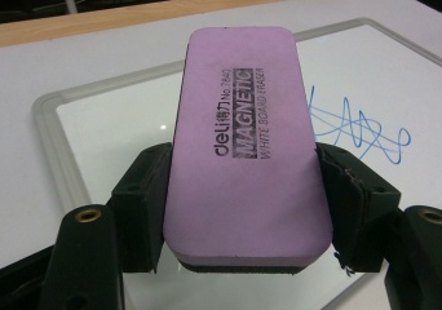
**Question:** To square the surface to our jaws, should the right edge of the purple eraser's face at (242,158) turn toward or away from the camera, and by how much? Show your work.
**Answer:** Normal (right, down, forward): x=0.01, y=-0.51, z=-0.86
Line between the fingertips: x=1.00, y=0.00, z=0.02
Result: 0°.

